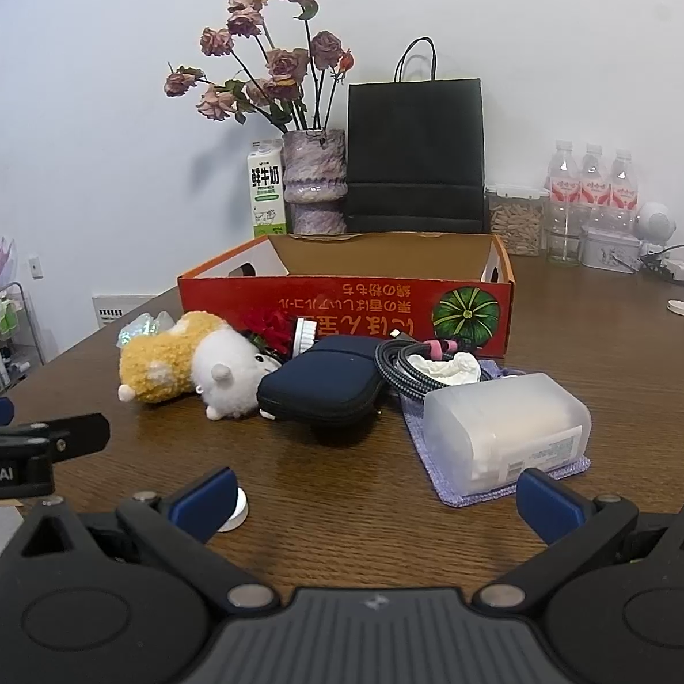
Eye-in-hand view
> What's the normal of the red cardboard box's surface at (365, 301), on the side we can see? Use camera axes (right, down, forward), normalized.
[-0.25, 0.44, -0.86]
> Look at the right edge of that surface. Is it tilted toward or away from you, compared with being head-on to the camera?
toward
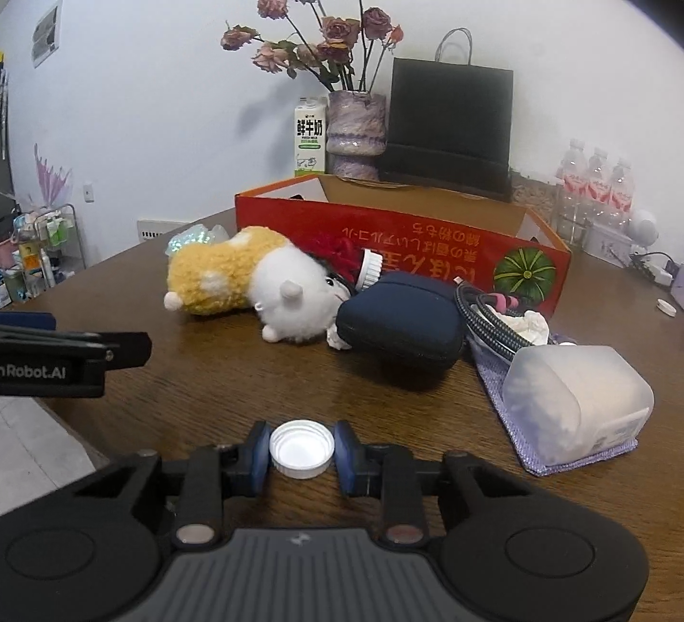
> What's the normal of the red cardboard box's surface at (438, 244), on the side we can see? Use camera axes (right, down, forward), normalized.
[-0.29, 0.47, -0.83]
